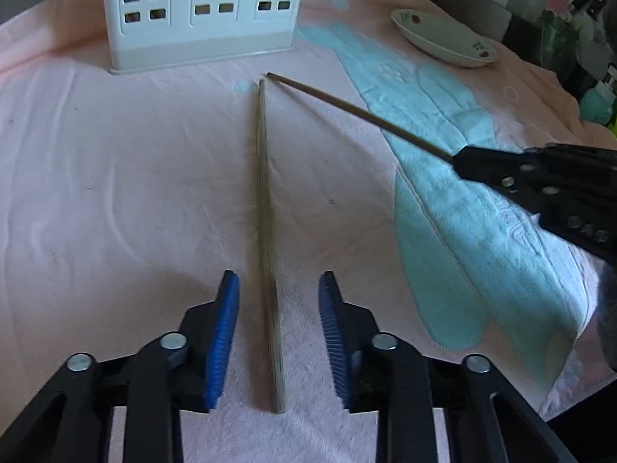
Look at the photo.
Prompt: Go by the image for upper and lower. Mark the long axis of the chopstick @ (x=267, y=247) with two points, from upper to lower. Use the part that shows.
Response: (x=258, y=79) and (x=278, y=413)

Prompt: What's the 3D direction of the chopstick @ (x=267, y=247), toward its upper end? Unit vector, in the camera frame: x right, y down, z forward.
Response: x=-0.13, y=-0.83, z=0.54

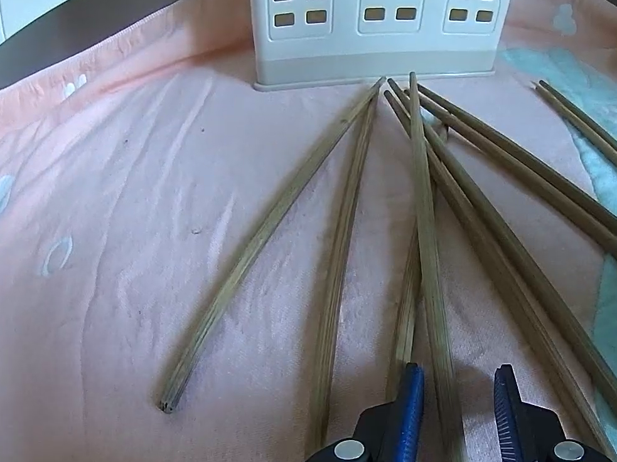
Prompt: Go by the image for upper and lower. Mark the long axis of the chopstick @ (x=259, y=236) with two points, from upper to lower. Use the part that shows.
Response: (x=383, y=78) and (x=164, y=412)

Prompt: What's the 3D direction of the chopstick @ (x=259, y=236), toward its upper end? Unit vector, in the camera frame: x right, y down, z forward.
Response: x=0.43, y=-0.70, z=0.57

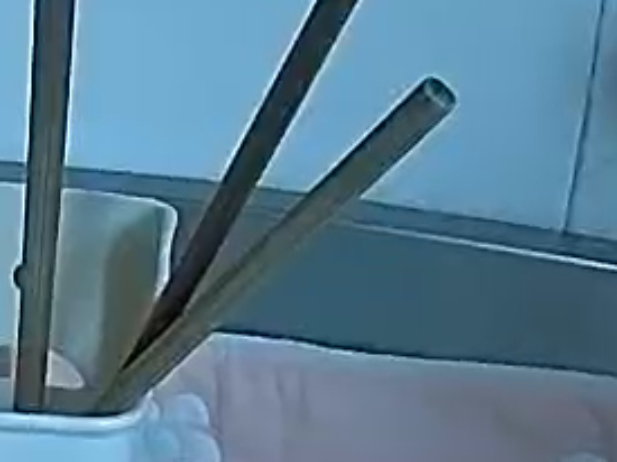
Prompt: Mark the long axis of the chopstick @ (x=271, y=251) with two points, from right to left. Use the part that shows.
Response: (x=447, y=88) and (x=95, y=416)

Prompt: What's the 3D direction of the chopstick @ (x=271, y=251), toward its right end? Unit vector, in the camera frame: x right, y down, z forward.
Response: x=0.61, y=-0.56, z=-0.56

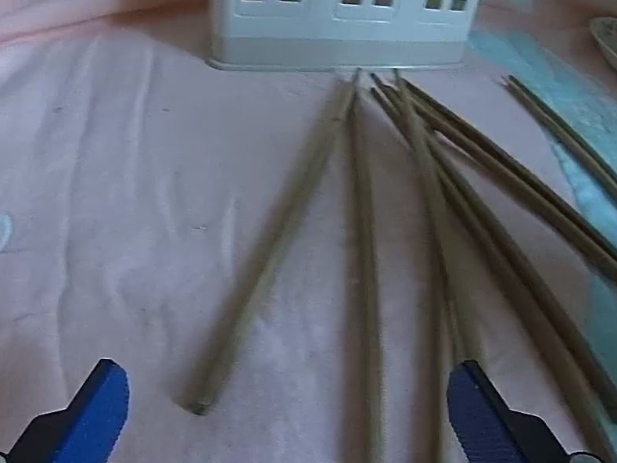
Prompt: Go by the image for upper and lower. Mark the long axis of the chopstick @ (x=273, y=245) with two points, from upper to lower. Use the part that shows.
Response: (x=354, y=79) and (x=193, y=412)

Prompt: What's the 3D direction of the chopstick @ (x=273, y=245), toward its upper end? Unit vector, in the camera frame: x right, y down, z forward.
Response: x=0.29, y=-0.68, z=0.67

